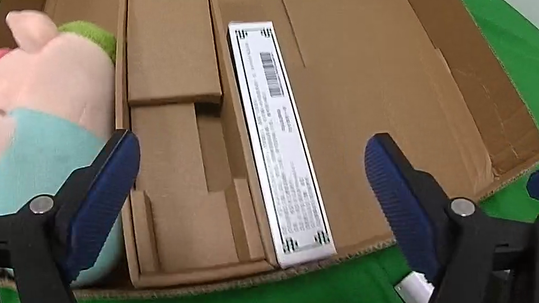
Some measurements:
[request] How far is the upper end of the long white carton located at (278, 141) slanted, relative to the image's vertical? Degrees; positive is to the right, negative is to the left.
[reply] -14
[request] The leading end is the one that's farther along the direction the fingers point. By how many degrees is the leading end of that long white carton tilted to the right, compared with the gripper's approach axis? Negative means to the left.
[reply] -13
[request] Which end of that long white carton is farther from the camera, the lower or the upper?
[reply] Upper.
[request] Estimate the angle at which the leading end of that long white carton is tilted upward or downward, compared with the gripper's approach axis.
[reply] Up by 37°.
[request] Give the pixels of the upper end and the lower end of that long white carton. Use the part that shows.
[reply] (248, 19) and (307, 263)
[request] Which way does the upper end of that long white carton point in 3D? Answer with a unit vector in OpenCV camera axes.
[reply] x=-0.21, y=-0.93, z=0.31
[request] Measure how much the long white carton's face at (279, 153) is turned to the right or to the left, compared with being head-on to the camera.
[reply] Right by 13°.
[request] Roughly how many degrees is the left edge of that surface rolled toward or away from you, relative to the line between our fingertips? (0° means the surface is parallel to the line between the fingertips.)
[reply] Toward by 8°.
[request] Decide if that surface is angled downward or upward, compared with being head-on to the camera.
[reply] Up.
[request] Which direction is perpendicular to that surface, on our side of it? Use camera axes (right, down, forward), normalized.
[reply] x=0.19, y=-0.35, z=-0.92
